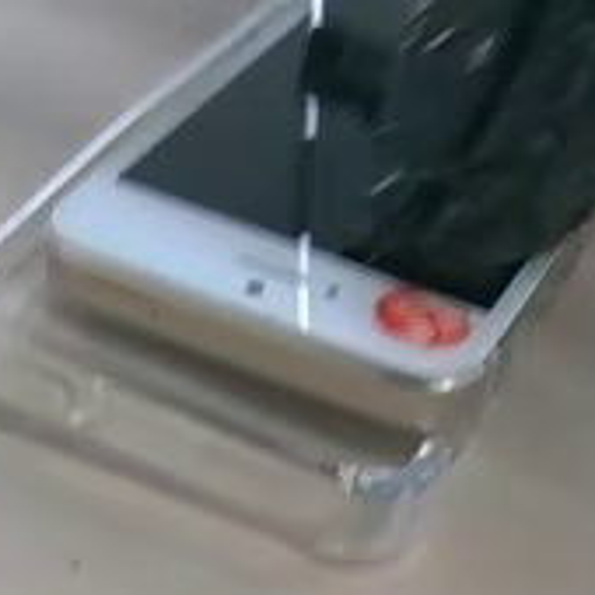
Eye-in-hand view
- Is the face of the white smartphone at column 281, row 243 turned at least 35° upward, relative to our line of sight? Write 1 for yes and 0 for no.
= 1
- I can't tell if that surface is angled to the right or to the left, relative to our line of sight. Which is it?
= right
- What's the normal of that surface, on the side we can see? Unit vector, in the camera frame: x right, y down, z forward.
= [0.17, -0.83, -0.53]
